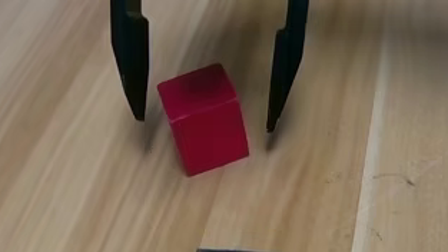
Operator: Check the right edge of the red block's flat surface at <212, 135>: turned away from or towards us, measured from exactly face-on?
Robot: away
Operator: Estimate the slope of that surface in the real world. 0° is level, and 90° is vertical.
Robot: 85 degrees
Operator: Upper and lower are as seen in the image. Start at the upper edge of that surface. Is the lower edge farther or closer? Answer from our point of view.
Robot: farther
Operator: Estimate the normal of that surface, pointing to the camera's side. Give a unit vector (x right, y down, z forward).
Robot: (0.24, 0.45, -0.86)
